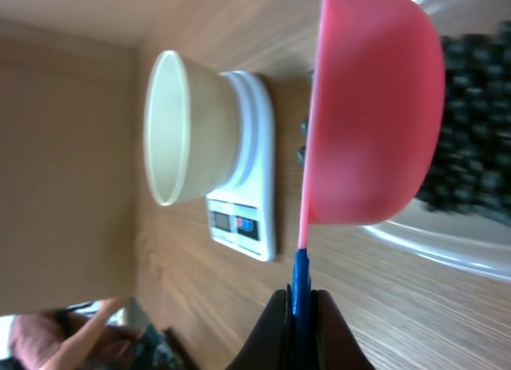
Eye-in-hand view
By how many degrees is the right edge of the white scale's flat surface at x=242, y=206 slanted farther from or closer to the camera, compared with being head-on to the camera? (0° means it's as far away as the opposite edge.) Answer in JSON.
{"direction": "closer", "degrees": 63}
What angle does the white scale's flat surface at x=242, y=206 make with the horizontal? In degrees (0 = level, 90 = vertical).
6 deg
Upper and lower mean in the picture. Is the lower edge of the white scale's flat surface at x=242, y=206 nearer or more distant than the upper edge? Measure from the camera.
more distant
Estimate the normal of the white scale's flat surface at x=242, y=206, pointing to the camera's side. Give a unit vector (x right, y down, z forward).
(-0.87, 0.13, -0.48)
